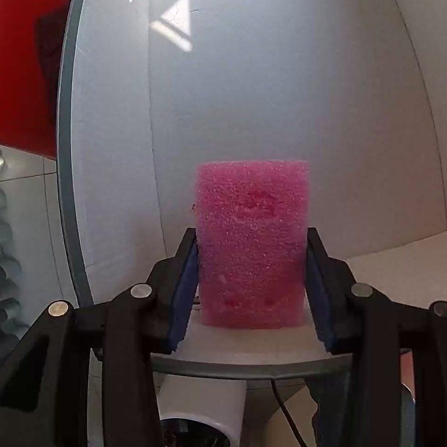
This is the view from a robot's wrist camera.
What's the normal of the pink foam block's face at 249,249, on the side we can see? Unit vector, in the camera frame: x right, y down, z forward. [-0.10, 0.17, -0.98]
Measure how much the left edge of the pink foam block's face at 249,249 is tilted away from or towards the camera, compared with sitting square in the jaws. away by 1°
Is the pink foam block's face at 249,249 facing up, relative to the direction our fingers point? yes
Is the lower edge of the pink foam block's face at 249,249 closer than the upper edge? no
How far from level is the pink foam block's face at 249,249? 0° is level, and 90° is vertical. 2°
